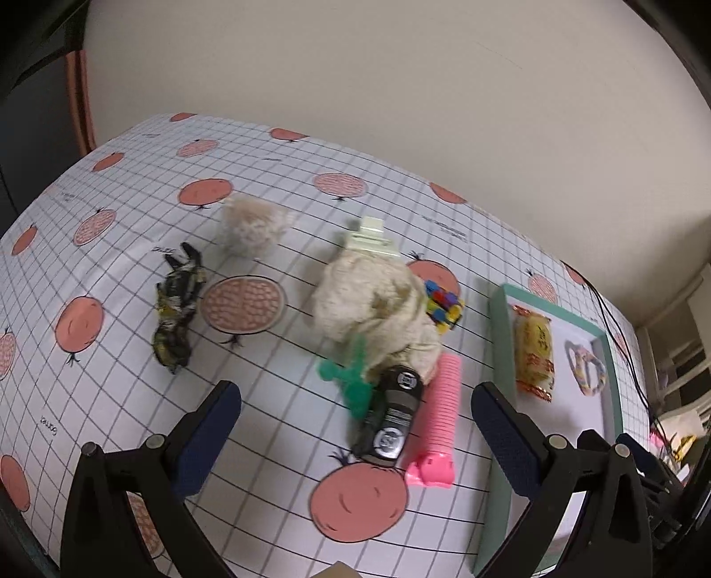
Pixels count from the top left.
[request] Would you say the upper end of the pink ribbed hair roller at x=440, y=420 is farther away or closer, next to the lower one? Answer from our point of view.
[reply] farther away
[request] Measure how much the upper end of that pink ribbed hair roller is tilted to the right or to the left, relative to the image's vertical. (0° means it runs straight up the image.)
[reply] 8° to the right
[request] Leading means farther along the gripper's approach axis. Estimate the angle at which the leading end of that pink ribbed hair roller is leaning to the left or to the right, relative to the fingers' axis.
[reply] 18° to the right
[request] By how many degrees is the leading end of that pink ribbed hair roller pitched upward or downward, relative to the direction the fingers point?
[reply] 36° upward
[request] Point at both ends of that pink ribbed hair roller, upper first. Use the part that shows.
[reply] x=447, y=353 and x=429, y=486
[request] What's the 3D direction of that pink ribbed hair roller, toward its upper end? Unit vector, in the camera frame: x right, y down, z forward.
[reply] (0.24, -0.72, 0.65)
